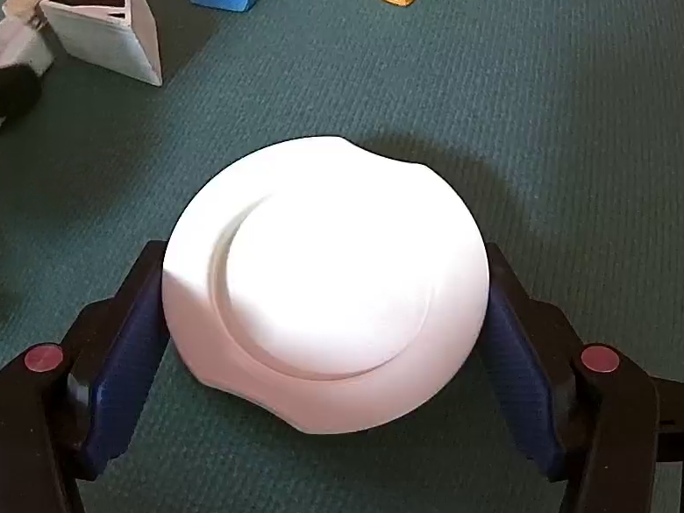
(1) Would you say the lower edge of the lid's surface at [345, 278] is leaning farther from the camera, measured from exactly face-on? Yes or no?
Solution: No.
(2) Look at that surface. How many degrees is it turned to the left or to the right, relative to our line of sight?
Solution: To the left by 6 deg.
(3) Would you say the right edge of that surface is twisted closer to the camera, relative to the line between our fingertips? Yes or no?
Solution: Yes.
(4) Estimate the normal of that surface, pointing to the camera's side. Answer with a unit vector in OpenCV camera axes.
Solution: [-0.10, -0.31, -0.95]
